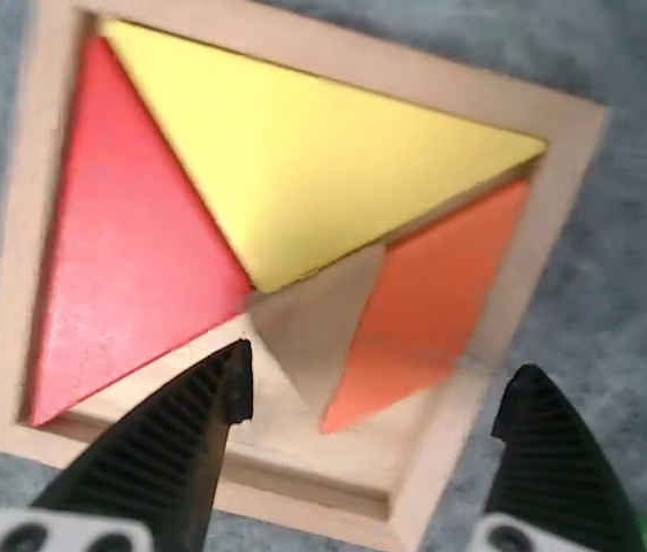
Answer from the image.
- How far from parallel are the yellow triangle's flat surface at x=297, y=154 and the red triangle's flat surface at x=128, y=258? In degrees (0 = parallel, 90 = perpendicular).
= 1 degree.
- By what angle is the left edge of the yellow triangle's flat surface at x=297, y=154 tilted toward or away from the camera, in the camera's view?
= Away from the camera by 3 degrees.
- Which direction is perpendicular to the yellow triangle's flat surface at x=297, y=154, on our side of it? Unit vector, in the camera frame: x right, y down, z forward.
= (-0.01, 0.30, -0.95)
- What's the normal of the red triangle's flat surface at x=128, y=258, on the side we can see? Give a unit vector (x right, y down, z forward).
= (-0.03, 0.29, -0.96)
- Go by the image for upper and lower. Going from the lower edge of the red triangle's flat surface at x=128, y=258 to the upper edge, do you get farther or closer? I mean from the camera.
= Closer.
